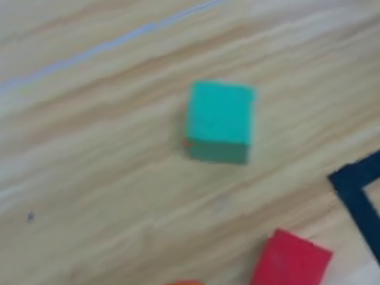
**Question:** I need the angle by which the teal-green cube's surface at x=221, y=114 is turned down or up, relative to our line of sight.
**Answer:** up by 25°

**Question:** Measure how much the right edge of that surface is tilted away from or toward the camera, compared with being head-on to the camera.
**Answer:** 0°

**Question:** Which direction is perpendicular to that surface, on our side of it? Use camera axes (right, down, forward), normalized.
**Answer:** x=-0.06, y=-0.37, z=-0.93

